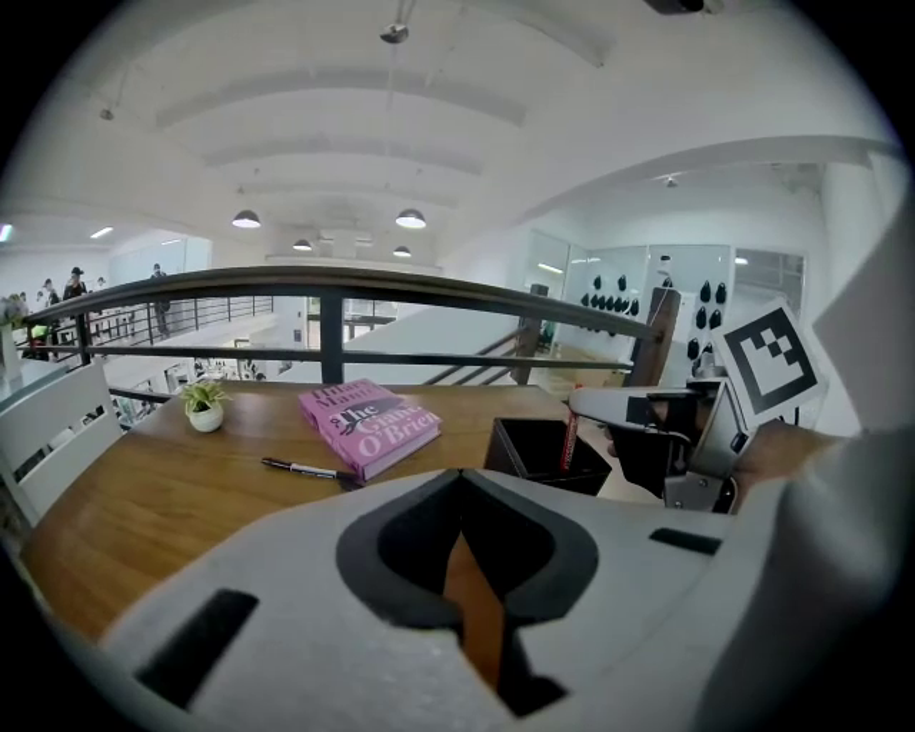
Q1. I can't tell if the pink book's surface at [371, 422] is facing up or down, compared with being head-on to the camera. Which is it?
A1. up

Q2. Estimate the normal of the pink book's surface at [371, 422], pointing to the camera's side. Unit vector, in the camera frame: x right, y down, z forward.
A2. [0.12, -0.94, -0.31]

